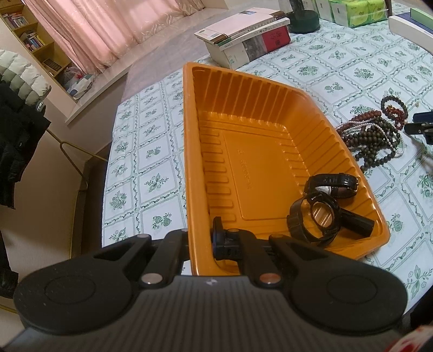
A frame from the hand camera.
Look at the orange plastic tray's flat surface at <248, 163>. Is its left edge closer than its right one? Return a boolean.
true
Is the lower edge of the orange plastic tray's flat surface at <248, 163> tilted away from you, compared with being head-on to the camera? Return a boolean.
false
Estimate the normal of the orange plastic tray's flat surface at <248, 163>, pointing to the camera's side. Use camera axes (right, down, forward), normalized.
x=0.27, y=-0.58, z=-0.77
